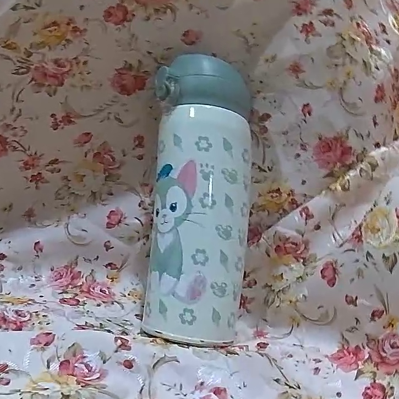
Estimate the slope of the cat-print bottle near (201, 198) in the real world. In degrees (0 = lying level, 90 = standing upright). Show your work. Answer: Ends: upper (206, 55); lower (182, 342)
Axis, lower to upper (right, down, forward): x=0.12, y=-0.98, z=0.16
Up: x=0.11, y=-0.97, z=-0.23
Result: 67°.
